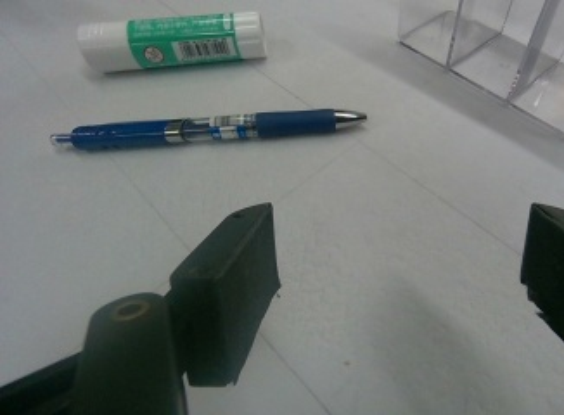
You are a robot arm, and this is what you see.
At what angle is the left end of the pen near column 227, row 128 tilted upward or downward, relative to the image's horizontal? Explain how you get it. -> Ends: left column 50, row 140; right column 366, row 118
Result: 4° downward
